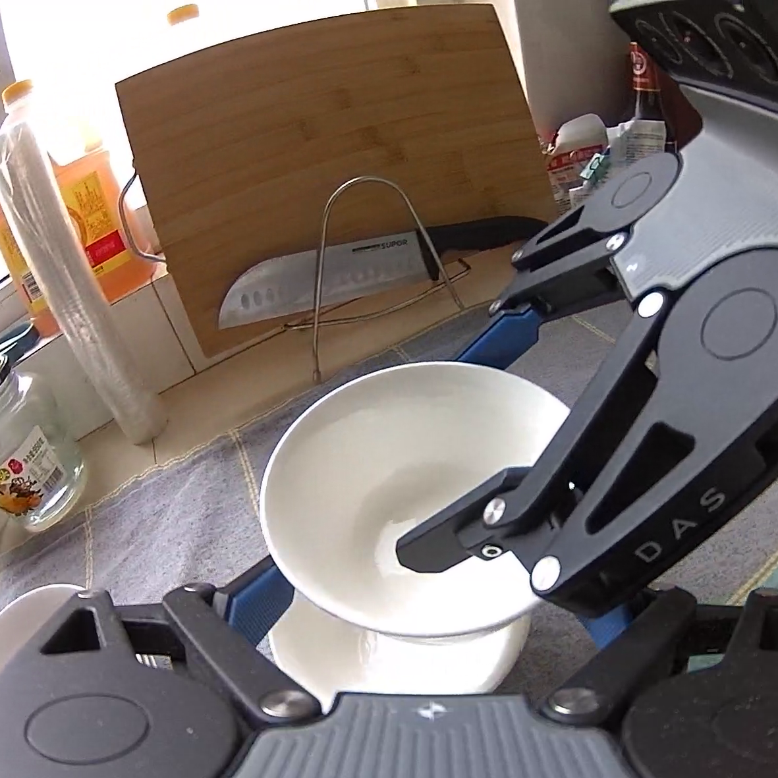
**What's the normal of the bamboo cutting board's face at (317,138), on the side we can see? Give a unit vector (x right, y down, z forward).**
(0.33, 0.21, -0.92)

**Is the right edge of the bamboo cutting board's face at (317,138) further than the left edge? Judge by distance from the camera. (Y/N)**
Y

